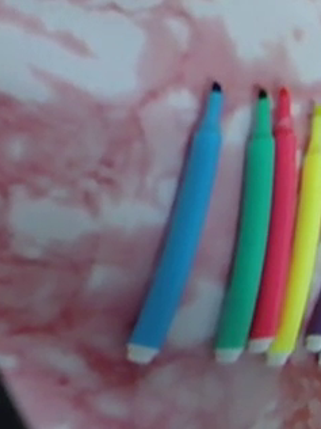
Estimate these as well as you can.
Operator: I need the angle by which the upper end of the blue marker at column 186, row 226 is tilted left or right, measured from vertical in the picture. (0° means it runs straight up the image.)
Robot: 16 degrees right
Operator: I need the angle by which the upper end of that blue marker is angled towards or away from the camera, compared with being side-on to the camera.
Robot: 16 degrees away
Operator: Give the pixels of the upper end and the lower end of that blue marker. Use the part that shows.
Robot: column 216, row 83 and column 137, row 362
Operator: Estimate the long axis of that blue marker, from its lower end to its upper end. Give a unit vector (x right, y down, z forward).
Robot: x=0.23, y=-0.94, z=0.27
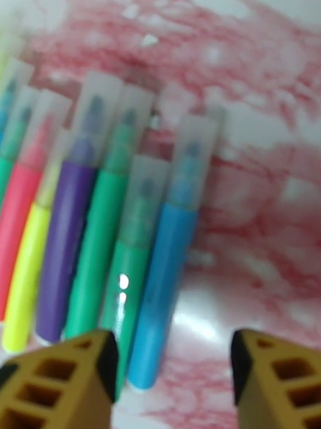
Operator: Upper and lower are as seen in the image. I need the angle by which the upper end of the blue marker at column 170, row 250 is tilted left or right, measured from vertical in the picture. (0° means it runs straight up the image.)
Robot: 13 degrees right
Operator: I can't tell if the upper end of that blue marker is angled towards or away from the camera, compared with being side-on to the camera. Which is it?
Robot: Towards
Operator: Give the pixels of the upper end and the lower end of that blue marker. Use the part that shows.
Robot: column 202, row 107 and column 138, row 389
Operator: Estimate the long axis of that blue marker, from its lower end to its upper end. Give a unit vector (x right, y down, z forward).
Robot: x=0.21, y=-0.97, z=-0.11
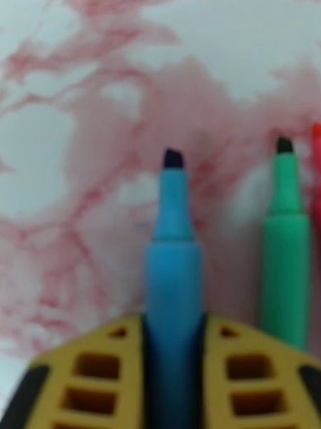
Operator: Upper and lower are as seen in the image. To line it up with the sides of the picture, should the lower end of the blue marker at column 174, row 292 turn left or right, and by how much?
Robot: 0 degrees
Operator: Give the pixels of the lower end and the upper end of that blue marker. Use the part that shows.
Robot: column 174, row 428 and column 174, row 149
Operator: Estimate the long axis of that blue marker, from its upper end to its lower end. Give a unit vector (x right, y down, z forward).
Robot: x=-0.01, y=0.98, z=-0.18
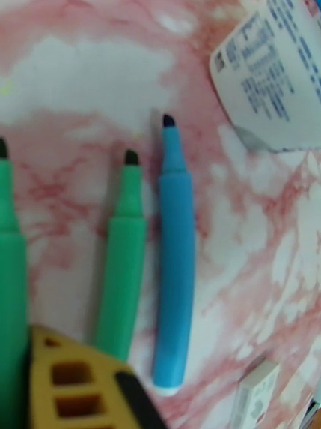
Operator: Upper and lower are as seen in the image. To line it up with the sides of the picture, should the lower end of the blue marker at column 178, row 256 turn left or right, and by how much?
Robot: Turn it 1 degree right
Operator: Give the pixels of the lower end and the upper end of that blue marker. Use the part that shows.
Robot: column 162, row 394 and column 167, row 114
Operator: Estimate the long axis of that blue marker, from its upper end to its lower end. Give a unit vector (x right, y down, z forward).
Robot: x=0.05, y=1.00, z=-0.02
